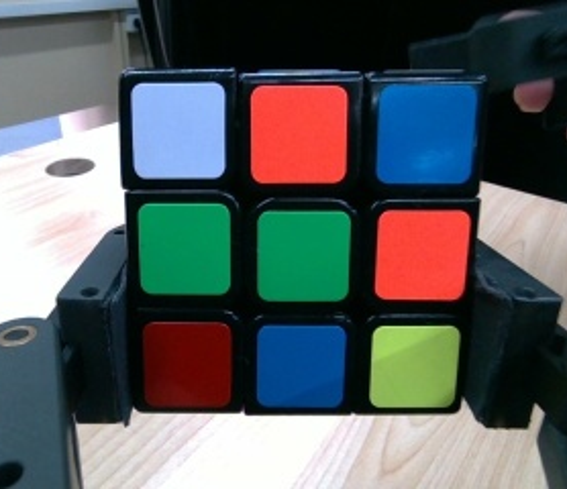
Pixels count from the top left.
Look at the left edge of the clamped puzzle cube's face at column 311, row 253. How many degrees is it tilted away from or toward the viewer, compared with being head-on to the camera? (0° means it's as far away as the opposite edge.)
7 degrees toward
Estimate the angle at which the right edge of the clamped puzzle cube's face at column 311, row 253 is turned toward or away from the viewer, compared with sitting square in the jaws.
3 degrees toward
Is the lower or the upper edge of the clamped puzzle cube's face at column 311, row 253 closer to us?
Upper
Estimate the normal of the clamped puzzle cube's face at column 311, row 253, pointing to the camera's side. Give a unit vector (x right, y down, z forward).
x=0.05, y=0.18, z=-0.98
